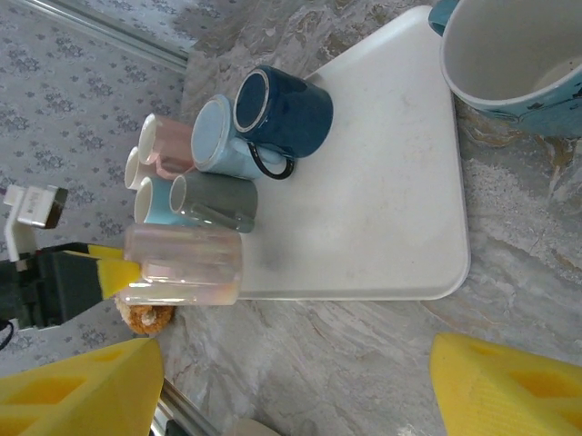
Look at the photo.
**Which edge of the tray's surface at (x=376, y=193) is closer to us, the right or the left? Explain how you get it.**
Normal (right, down, forward): [-0.77, -0.14, -0.63]
Result: right

